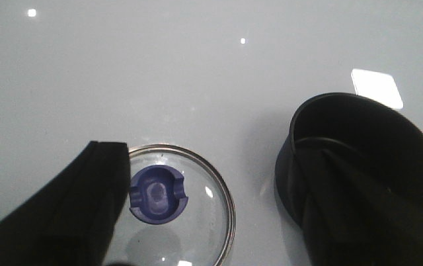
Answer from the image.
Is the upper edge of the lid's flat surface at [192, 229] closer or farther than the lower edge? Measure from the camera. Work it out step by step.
Normal (right, down, forward): x=0.15, y=-0.55, z=-0.82
Result: Farther.
